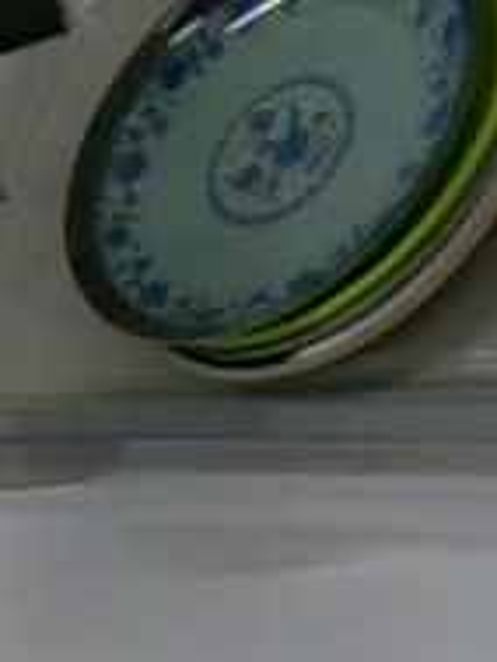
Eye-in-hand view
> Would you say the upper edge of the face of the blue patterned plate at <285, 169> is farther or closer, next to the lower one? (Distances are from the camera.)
farther
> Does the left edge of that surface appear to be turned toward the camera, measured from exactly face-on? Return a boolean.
false
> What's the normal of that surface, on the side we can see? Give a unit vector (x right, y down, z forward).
(-0.54, -0.47, -0.70)
